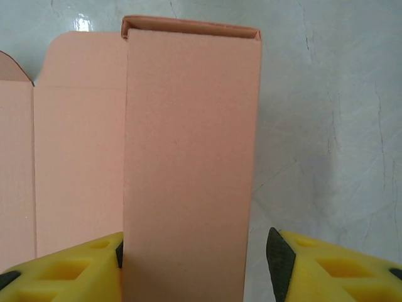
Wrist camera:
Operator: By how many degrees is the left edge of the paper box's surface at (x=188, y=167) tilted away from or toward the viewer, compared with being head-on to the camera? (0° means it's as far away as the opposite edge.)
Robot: 1° toward
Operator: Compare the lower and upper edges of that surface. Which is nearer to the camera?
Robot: Upper
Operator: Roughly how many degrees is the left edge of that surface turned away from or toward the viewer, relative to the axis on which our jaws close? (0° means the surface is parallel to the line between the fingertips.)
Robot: 4° toward
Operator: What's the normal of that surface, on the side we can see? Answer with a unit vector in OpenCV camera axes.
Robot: [0.07, 0.08, -0.99]
